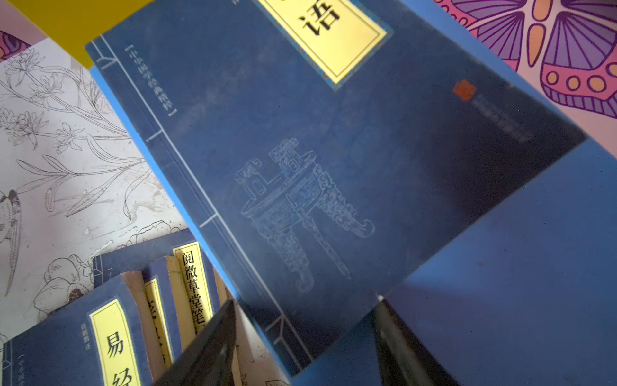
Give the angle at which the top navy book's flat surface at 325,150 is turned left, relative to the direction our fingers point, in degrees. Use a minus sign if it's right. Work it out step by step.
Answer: Normal (right, down, forward): x=-0.10, y=-0.16, z=-0.98
Fingers: x=-0.03, y=-0.47, z=0.88
Result: 9
